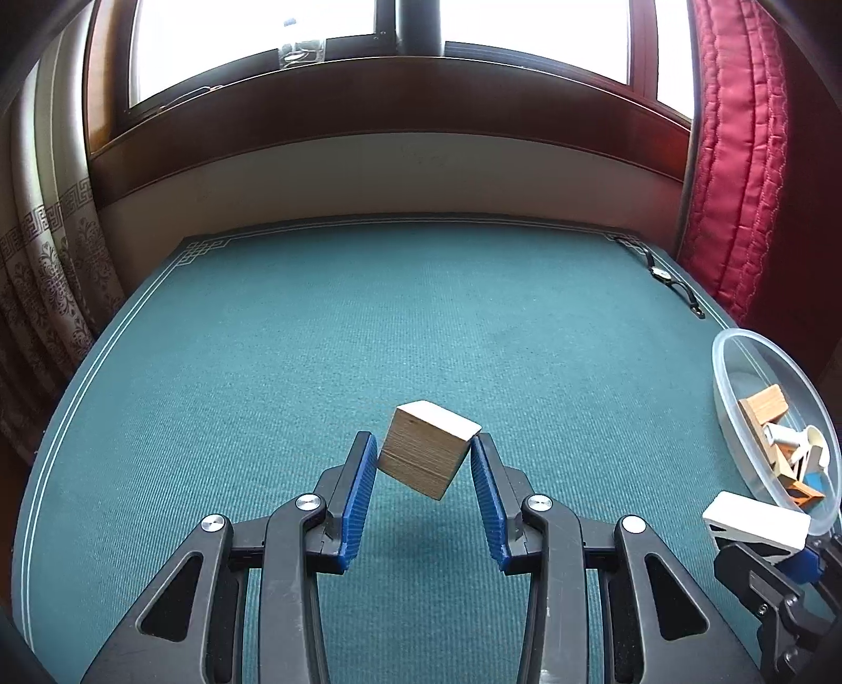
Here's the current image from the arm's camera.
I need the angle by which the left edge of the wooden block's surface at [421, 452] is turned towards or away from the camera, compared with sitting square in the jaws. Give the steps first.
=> Normal (right, down, forward): (-0.36, -0.05, -0.93)
Line between the fingertips: (1.00, 0.01, 0.01)
Result: 22° away
